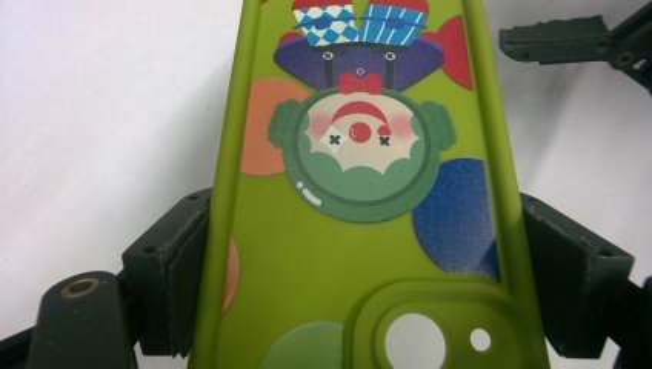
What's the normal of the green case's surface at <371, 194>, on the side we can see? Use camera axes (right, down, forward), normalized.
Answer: [-0.02, -0.35, -0.94]
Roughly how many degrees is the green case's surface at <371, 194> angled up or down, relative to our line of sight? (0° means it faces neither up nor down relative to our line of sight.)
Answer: 19° up
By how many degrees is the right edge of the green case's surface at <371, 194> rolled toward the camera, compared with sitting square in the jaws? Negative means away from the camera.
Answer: 1
